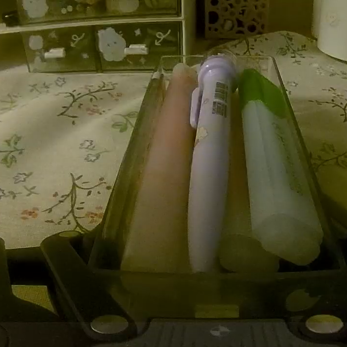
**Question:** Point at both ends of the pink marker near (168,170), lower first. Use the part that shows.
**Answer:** (154,275) and (185,64)

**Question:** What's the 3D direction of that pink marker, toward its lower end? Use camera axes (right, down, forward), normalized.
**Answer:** (-0.09, 0.70, -0.71)

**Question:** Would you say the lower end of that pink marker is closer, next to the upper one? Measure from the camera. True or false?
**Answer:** True

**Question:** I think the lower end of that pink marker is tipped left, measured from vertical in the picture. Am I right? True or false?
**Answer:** True

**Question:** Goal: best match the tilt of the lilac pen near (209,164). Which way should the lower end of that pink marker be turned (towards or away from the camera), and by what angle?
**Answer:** 0°

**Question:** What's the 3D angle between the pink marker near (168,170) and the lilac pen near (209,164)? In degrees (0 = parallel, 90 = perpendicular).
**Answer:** 1°

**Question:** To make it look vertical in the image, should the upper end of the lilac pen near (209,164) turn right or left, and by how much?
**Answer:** Turn it left by 4°

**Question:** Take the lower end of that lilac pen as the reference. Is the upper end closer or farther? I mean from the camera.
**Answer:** Farther

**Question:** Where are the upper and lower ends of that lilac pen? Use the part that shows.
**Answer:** (216,54) and (202,273)

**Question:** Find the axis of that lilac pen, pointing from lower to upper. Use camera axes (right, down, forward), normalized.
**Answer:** (0.12, -0.70, 0.71)

